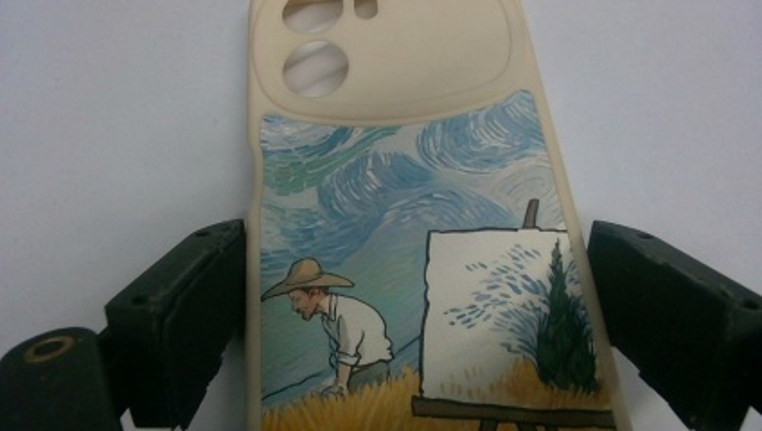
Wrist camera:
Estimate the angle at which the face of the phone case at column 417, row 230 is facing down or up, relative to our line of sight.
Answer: Up by 19°.
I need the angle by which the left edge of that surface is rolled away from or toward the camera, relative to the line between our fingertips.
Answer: Away from the camera by 2°.
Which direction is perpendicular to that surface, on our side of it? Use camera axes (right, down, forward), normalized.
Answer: [-0.04, -0.37, -0.93]
